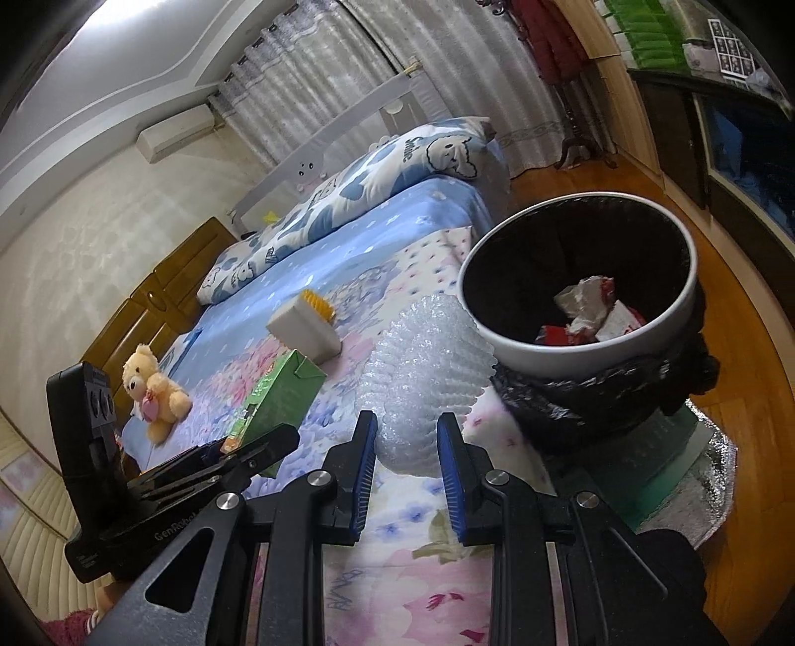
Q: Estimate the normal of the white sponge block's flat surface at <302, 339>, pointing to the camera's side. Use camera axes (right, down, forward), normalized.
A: (0.03, 0.60, -0.80)
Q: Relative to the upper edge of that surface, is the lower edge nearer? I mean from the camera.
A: no
